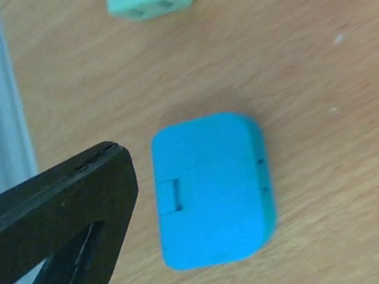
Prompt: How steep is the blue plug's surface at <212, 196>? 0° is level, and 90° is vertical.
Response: 5°

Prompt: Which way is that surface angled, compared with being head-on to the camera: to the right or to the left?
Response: Left

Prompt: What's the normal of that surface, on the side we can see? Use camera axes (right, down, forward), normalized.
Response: [-0.48, -0.03, -0.88]

